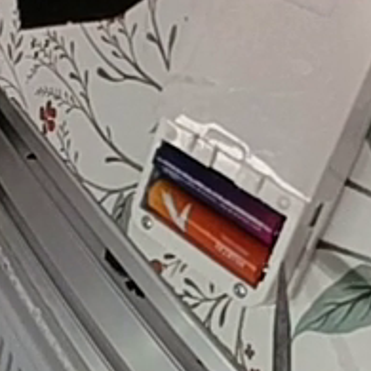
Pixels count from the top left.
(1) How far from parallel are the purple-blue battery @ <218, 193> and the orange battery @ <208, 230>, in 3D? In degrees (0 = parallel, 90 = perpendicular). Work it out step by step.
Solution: Ends: left <155, 153>; right <280, 233>
Axis, right to left (right, down, forward): x=-0.66, y=-0.43, z=0.61
Other ends: right <266, 271>; left <149, 188>
Other axis, left to right: x=0.66, y=0.45, z=-0.60
Result: 1 degree
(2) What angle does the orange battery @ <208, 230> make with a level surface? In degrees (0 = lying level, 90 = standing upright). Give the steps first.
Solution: Ends: right <266, 271>; left <149, 188>
Axis, left to right (right, down, forward): x=0.66, y=0.45, z=-0.60
Up: x=-0.76, y=-0.02, z=-0.65
Result: 7 degrees
